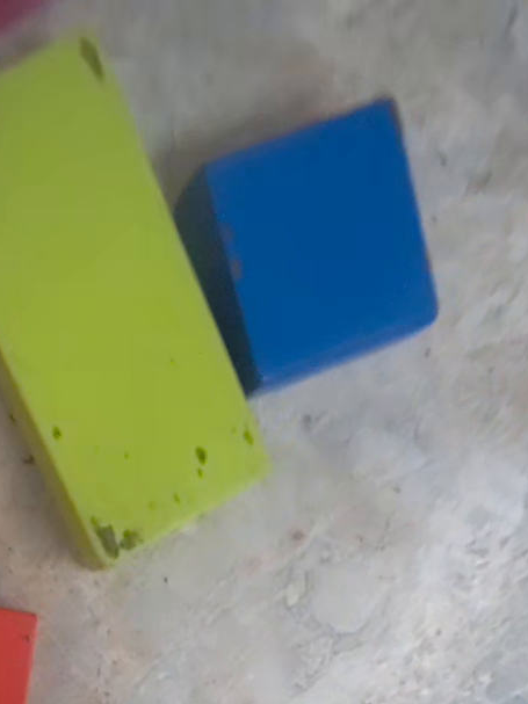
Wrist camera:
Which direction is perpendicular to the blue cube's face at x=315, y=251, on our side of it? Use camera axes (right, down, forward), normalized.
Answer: (0.36, -0.22, -0.91)
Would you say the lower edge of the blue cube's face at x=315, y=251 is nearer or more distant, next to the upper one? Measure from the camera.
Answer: nearer
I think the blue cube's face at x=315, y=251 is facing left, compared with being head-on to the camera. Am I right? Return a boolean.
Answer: false
